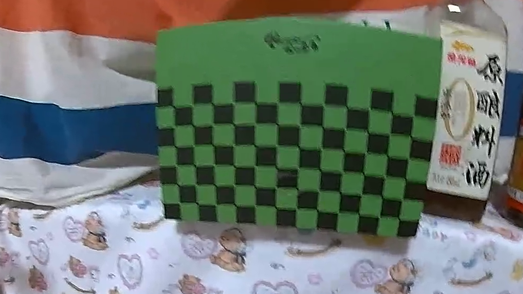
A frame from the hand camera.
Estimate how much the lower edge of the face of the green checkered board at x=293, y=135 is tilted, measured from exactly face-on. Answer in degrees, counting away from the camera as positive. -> 7
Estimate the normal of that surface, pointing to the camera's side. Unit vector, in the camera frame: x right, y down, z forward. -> x=-0.19, y=0.15, z=-0.97
